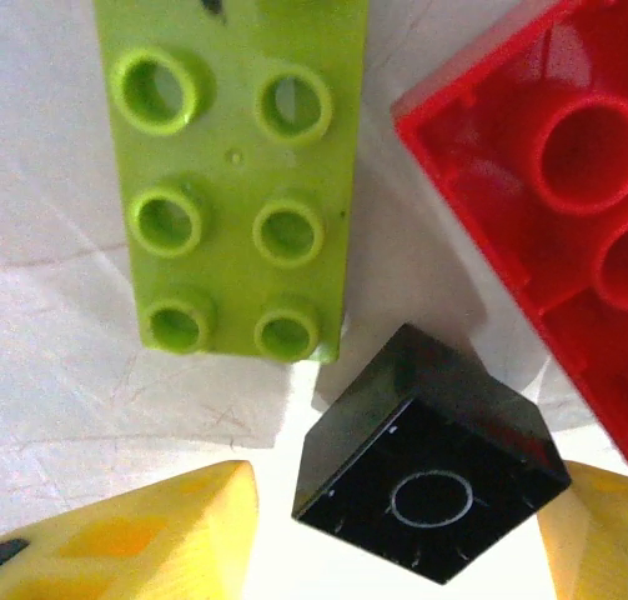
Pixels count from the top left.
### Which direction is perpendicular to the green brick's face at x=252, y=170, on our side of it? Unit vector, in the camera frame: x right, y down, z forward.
(-0.04, 0.46, -0.89)

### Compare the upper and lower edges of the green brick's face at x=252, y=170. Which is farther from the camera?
Lower

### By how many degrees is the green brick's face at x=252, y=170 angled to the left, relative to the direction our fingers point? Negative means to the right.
-6

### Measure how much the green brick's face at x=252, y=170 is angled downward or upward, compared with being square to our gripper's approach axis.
Down by 2°

